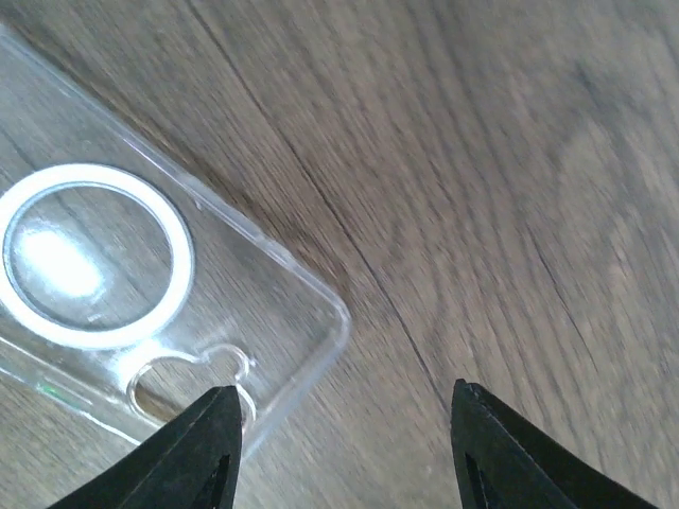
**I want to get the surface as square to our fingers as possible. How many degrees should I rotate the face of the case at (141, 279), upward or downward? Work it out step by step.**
Normal (right, down, forward): (0.20, 0.23, -0.95)
Fingers: (0.01, -0.41, 0.91)
Result: Turn it down by 11 degrees.

